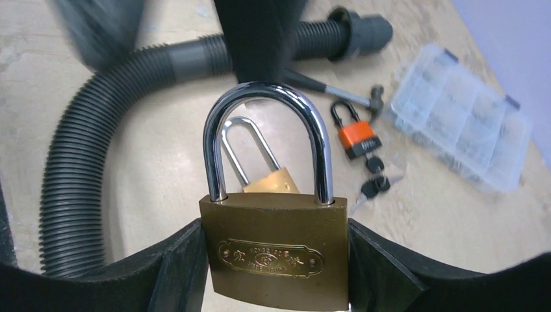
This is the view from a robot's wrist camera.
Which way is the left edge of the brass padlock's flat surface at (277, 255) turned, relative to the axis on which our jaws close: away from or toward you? Away from me
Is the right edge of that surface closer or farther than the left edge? Closer
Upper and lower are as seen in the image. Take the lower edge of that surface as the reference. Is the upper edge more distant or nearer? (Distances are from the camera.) Nearer
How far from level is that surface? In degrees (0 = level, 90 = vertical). 39°
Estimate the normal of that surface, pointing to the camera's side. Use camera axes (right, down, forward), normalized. [-0.24, 0.19, -0.95]
